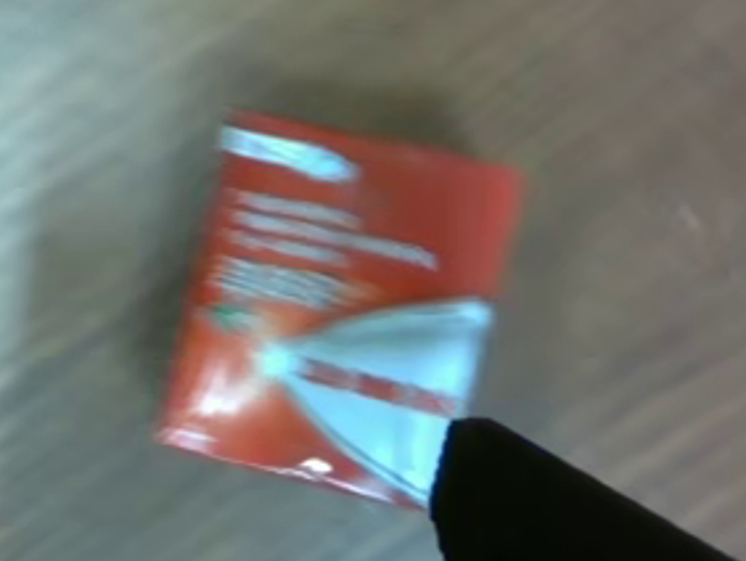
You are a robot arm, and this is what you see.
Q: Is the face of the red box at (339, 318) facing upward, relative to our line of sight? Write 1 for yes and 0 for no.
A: 0
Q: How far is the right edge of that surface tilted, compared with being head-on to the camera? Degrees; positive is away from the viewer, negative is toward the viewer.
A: 11
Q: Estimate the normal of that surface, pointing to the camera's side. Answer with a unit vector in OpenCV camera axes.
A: [0.22, 0.16, -0.96]
